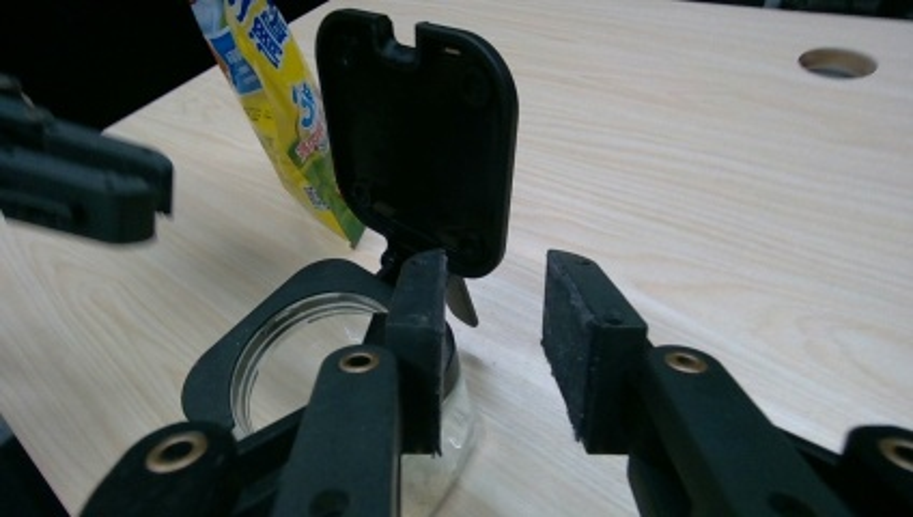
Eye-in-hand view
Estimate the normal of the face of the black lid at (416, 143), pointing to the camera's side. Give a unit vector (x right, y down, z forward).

x=-0.66, y=0.48, z=-0.58

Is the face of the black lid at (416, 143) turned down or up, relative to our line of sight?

down

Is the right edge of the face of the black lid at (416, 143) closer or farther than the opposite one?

closer

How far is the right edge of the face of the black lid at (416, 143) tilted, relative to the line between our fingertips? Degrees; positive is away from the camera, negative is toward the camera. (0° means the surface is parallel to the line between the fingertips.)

-41

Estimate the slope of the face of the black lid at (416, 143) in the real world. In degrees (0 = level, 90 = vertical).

78 degrees

